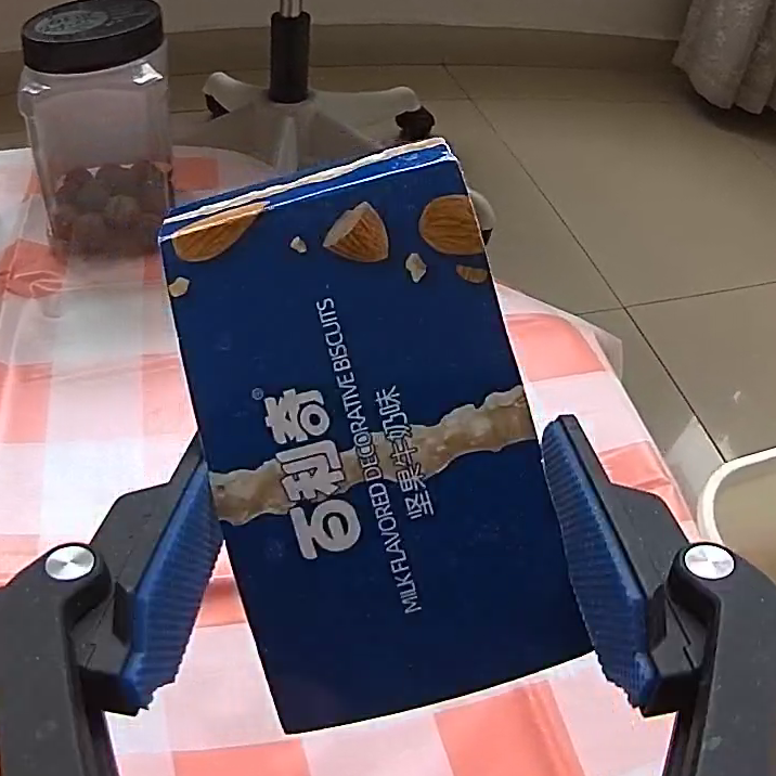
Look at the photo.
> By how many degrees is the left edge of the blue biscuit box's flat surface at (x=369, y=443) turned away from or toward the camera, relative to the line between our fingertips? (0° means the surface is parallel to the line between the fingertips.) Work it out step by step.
Normal (right, down, forward): x=0.00, y=0.01, z=-1.00
Line between the fingertips: x=1.00, y=0.00, z=0.01
Result: away from the camera by 1 degree
